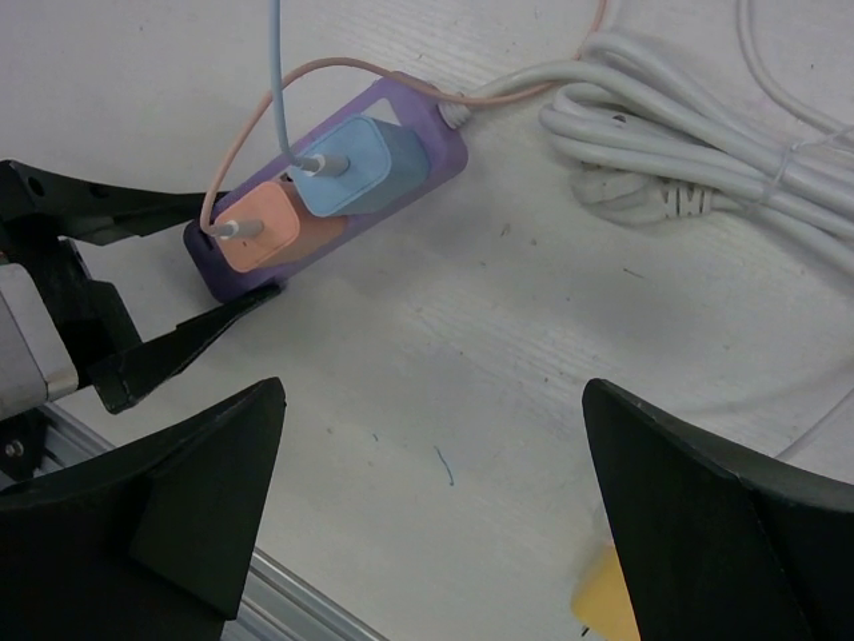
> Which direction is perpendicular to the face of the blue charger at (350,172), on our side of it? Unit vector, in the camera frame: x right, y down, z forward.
[-0.26, 0.15, -0.95]
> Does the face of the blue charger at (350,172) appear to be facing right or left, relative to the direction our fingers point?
Left
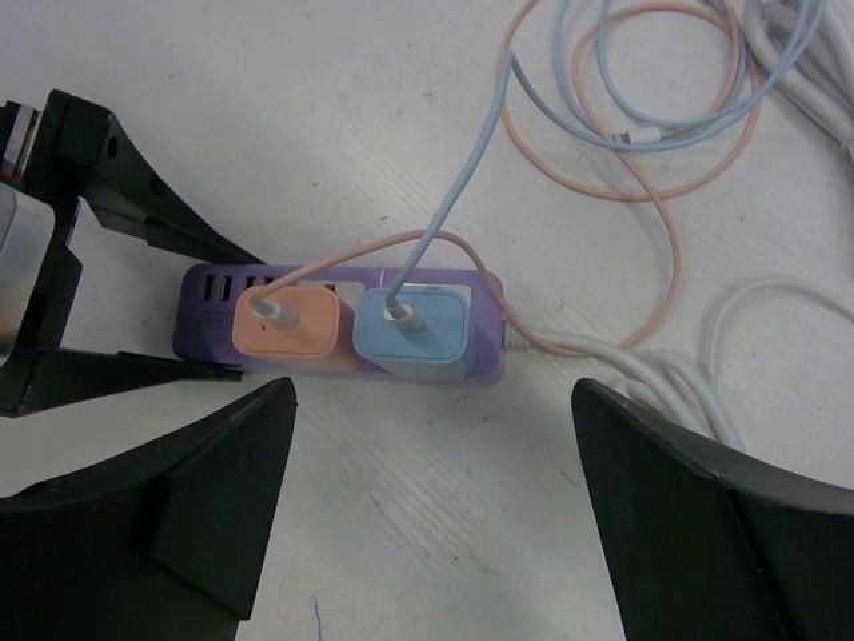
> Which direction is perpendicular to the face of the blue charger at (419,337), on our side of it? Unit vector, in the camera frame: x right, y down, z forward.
[-0.25, -0.14, -0.96]
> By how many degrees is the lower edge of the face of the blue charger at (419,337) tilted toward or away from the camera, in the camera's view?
Toward by 7°
